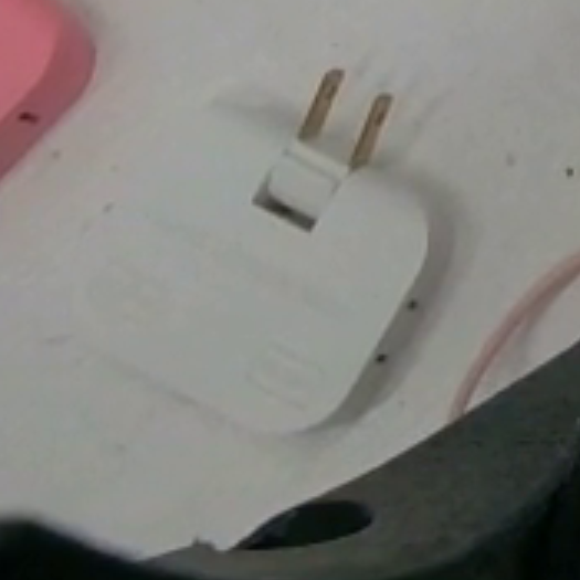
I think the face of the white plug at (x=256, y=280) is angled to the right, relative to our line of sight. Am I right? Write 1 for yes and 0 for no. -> 0
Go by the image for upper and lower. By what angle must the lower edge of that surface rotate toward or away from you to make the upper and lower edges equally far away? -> turn it away from me by 6°
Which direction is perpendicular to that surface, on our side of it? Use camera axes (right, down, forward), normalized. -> x=-0.38, y=-0.08, z=-0.92
